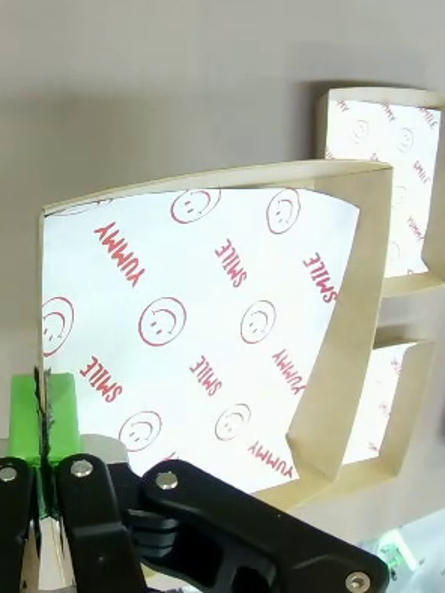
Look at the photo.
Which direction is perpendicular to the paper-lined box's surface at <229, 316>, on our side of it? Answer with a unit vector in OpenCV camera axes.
(0.49, 0.40, -0.77)

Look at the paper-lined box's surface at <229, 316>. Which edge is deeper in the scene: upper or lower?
Lower.

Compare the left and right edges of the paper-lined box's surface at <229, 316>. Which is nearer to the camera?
Left.

